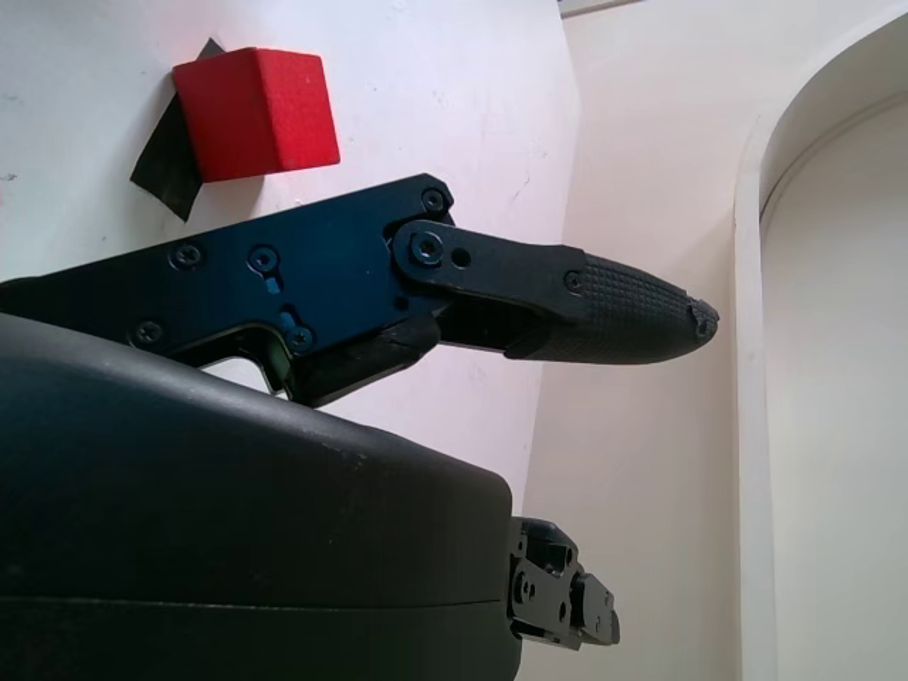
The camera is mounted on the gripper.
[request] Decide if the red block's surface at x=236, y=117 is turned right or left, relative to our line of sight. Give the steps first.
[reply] Normal (right, down, forward): x=-0.42, y=0.38, z=-0.82
Result: left
